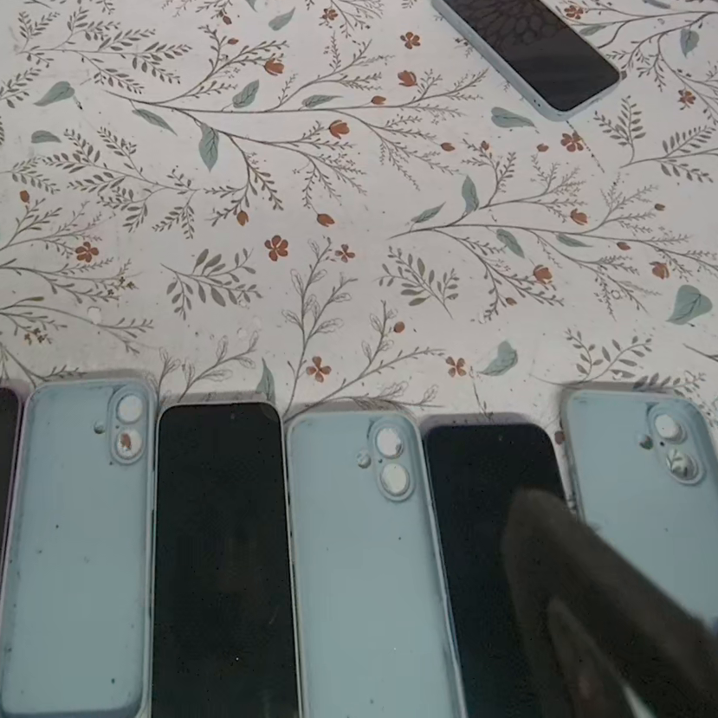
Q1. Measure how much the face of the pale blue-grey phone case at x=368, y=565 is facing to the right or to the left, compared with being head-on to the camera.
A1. 11° to the right

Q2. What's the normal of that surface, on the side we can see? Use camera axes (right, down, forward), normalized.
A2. (0.18, -0.30, -0.94)

